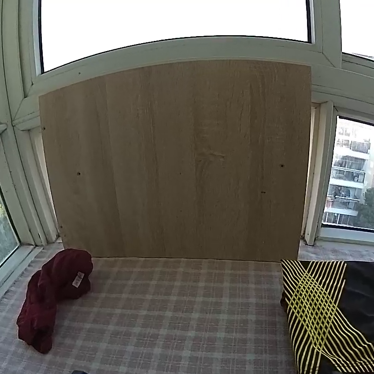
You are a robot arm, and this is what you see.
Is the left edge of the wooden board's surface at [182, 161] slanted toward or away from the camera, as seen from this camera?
Away.
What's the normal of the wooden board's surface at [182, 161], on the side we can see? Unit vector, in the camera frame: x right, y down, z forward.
(-0.18, 0.22, -0.96)
